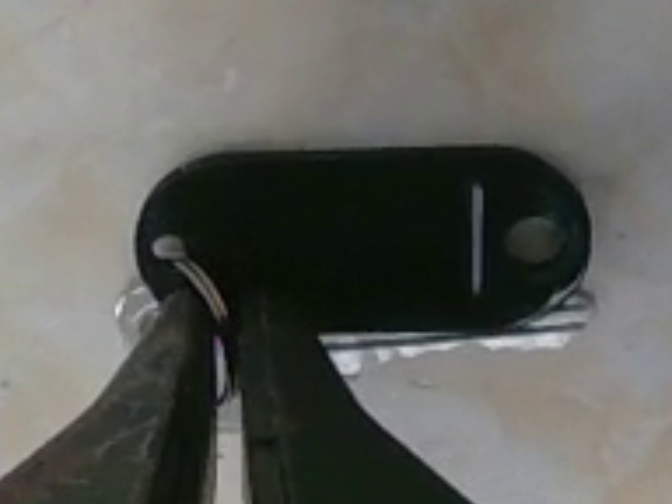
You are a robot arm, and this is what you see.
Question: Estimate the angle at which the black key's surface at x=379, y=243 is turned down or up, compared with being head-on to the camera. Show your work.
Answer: Normal (right, down, forward): [-0.05, 0.43, -0.90]
Result: 25 degrees down.

